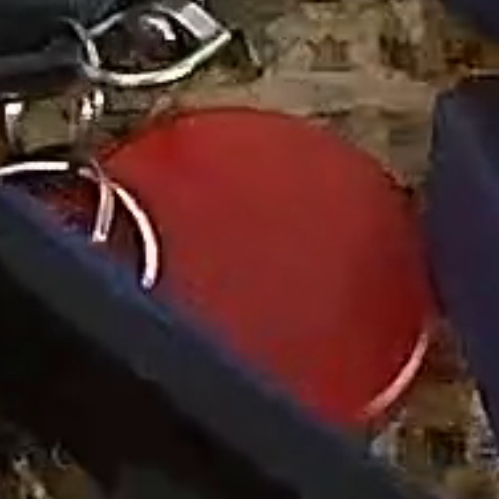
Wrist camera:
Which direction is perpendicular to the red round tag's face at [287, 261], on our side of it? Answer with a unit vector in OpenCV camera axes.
x=0.15, y=-0.41, z=-0.90
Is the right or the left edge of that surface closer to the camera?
left
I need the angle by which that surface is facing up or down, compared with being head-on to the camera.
24 deg up
